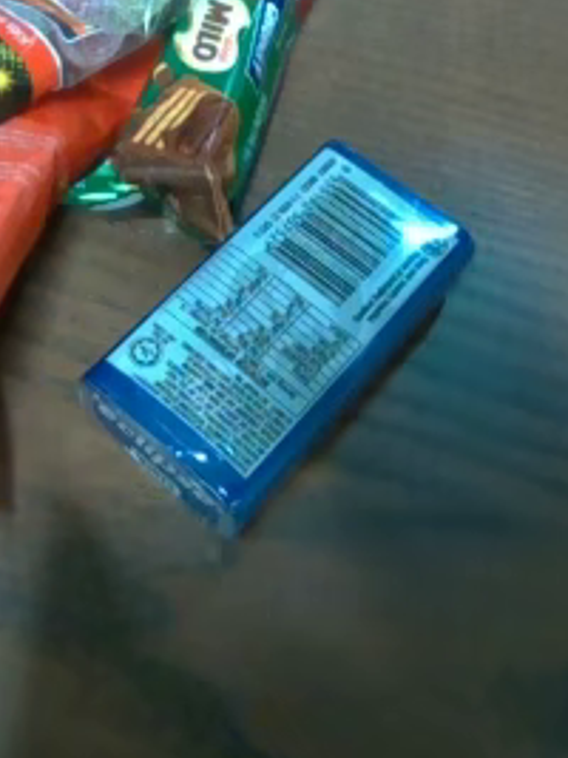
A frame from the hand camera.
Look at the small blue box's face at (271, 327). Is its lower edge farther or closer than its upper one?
Closer.

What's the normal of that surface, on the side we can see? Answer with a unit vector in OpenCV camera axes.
x=0.13, y=-0.39, z=-0.91

